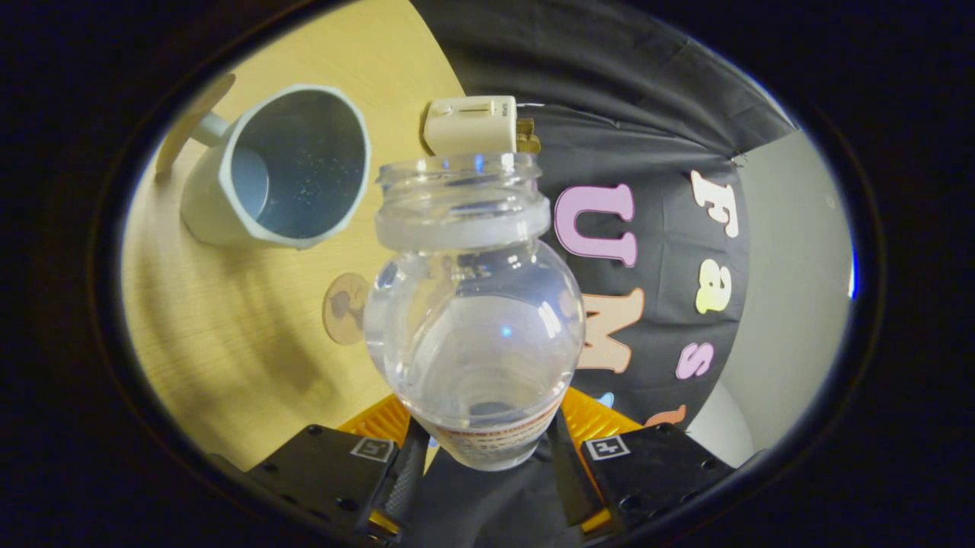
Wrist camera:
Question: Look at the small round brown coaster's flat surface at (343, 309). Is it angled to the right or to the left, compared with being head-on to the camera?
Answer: to the right

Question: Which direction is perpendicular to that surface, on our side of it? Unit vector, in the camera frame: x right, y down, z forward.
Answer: (0.99, 0.07, -0.15)

